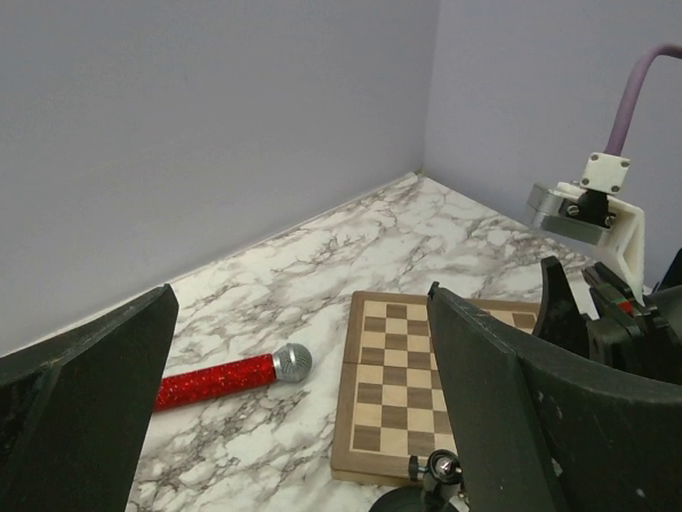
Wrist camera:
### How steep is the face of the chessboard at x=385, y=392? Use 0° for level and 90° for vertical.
0 degrees

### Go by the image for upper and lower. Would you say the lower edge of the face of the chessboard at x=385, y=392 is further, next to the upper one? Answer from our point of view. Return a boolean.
False

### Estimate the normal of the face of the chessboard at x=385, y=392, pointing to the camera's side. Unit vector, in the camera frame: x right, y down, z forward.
[-0.01, -0.78, -0.63]

